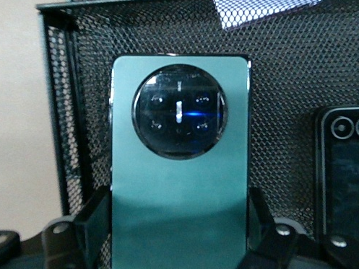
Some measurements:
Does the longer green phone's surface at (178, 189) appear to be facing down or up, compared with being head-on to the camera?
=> Down
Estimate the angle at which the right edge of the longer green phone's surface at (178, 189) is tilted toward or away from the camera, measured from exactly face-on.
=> Toward by 4 degrees
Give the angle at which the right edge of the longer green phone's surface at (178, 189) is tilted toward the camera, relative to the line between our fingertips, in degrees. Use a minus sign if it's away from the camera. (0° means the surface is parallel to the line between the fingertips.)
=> 0
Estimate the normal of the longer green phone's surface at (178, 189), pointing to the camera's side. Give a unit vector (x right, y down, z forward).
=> [-0.07, 0.15, -0.99]
